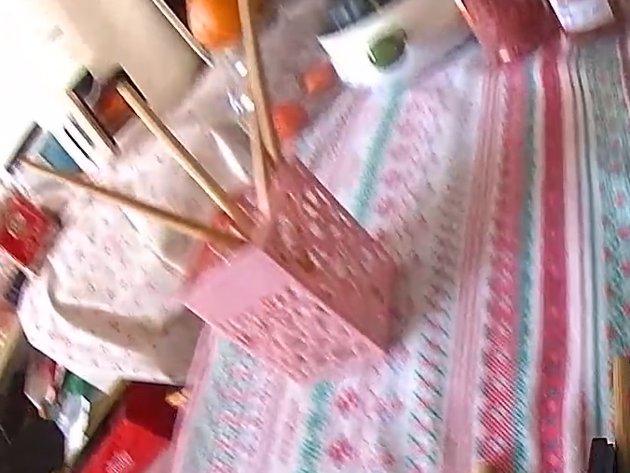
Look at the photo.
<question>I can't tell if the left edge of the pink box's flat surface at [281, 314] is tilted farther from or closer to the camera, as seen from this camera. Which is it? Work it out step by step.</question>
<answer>Normal (right, down, forward): (-0.18, 0.71, -0.68)
Result: farther from the camera</answer>
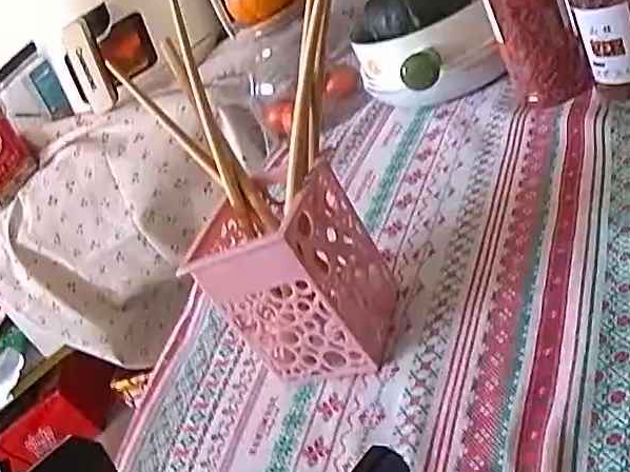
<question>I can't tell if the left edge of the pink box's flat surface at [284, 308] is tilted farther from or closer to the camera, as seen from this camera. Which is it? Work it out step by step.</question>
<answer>Normal (right, down, forward): (-0.29, 0.63, -0.72)
Result: farther from the camera</answer>
